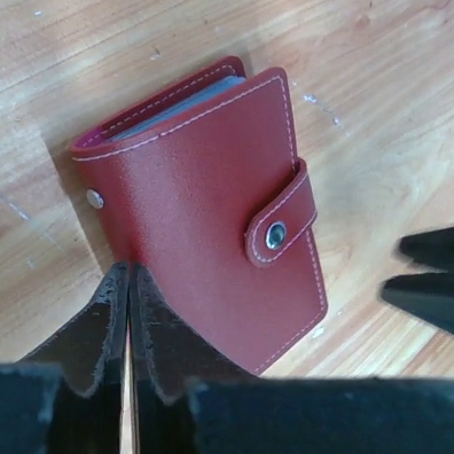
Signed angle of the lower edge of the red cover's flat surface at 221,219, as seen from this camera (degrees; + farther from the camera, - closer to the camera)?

16

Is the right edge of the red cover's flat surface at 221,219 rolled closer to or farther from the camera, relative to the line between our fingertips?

farther

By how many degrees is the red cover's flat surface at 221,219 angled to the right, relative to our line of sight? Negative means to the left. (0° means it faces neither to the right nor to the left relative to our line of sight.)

42

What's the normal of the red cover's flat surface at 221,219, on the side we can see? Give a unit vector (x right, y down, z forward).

[0.66, 0.22, -0.72]

